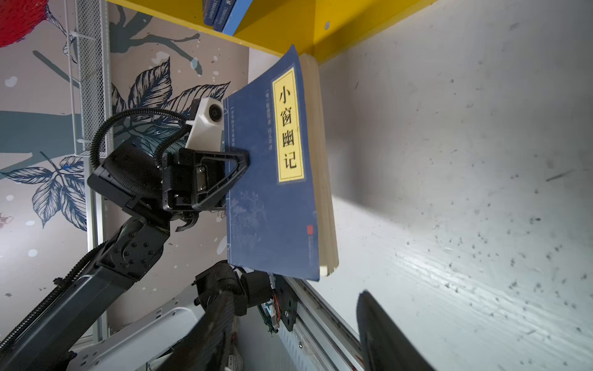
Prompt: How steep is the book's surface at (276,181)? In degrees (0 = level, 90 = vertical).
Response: 20°.

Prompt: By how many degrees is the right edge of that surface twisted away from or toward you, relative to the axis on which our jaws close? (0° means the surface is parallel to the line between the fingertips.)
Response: 39° toward me.

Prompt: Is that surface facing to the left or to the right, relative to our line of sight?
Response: To the left.

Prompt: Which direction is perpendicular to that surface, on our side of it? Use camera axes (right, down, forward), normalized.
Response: [-0.62, -0.02, -0.79]

